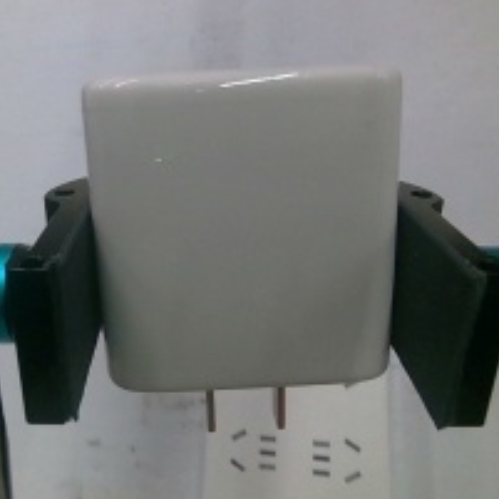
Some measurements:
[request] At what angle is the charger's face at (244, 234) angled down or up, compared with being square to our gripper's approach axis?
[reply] Up by 1°.
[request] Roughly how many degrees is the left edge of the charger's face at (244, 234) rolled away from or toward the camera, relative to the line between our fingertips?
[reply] 0°.
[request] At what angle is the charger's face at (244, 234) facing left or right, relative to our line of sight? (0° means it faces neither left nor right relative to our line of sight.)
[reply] Right by 6°.
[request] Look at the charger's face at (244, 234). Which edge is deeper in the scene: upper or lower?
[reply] Lower.
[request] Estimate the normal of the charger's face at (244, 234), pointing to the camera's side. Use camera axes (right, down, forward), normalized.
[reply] (0.10, 0.35, -0.93)
